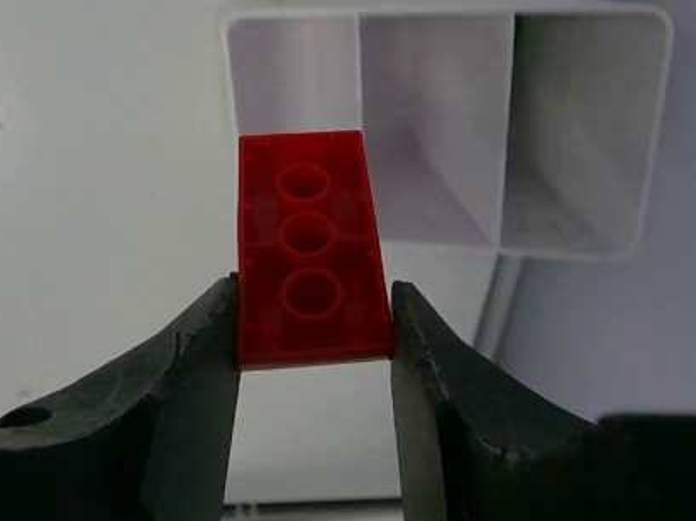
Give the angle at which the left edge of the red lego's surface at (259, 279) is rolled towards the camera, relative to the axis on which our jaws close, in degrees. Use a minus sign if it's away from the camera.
3
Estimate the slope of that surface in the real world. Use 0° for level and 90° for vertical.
66°
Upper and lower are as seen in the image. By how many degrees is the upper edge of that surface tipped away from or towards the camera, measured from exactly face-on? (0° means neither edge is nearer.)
36° away
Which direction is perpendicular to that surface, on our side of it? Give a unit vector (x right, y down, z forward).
x=0.05, y=-0.61, z=-0.79
